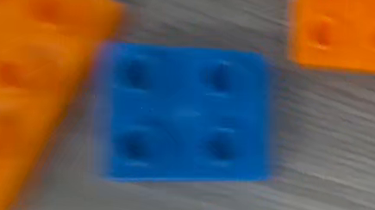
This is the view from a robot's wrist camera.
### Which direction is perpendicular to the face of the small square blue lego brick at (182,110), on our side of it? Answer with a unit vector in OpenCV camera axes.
x=-0.15, y=-0.10, z=-0.98

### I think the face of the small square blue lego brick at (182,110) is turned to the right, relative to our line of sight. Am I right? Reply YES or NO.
NO

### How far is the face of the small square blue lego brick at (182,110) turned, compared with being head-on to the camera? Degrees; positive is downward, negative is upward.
-5

